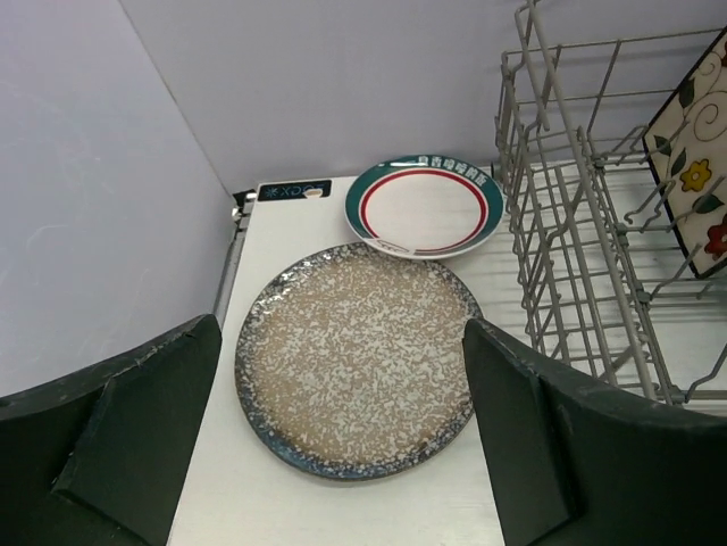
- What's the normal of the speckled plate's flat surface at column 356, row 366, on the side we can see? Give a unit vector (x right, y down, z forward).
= x=-0.14, y=-0.56, z=-0.82
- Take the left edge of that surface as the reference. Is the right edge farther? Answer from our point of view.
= no
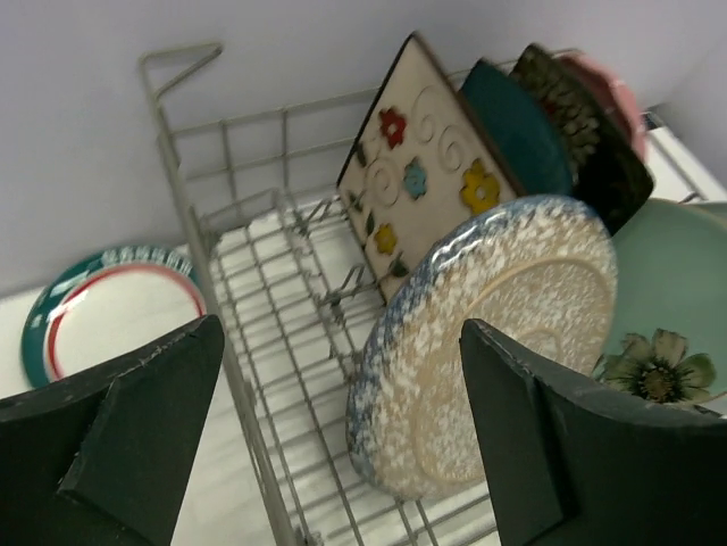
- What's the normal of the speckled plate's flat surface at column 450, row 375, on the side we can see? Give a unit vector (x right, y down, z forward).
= x=0.48, y=0.38, z=-0.79
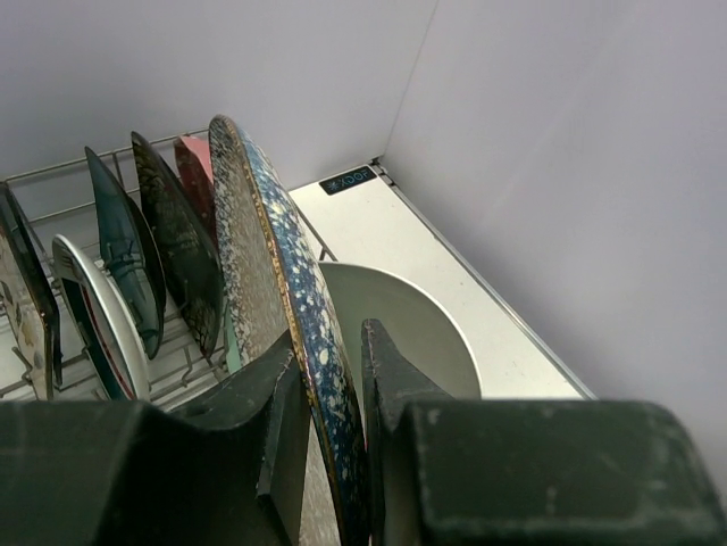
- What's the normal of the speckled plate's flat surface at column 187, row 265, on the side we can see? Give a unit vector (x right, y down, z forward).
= x=-0.73, y=0.30, z=-0.62
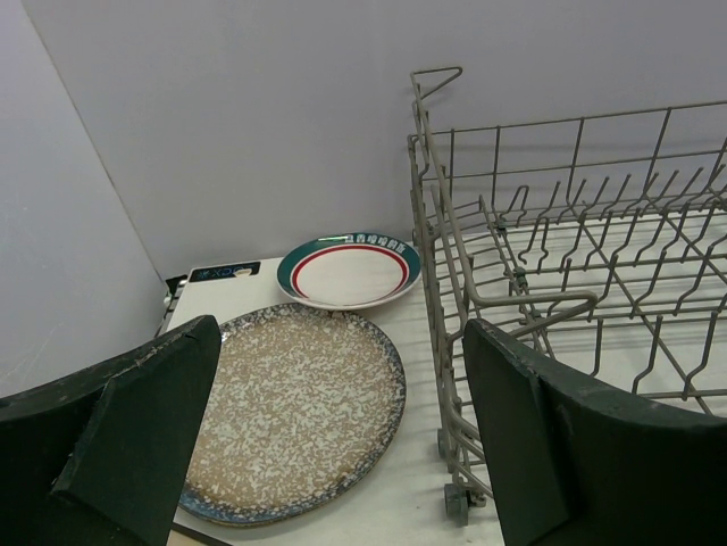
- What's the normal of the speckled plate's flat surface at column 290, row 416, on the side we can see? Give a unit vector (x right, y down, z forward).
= x=-0.12, y=-0.79, z=-0.61
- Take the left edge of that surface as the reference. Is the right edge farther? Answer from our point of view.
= no
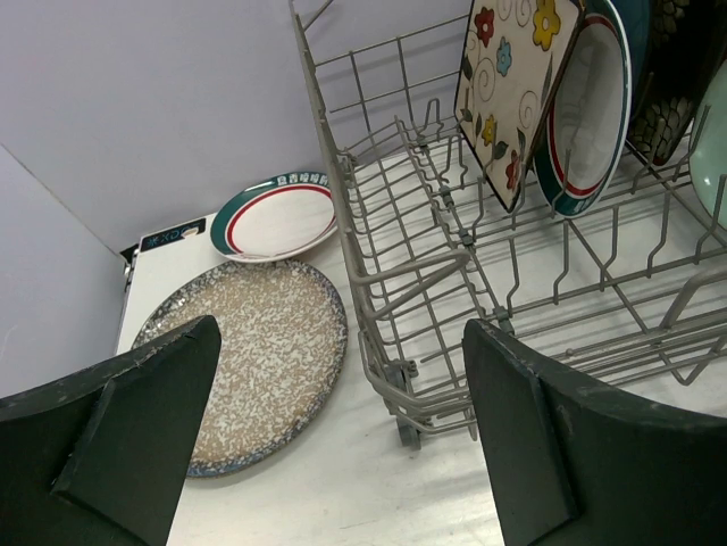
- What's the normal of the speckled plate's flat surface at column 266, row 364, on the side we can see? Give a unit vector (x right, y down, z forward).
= x=-0.25, y=-0.61, z=-0.75
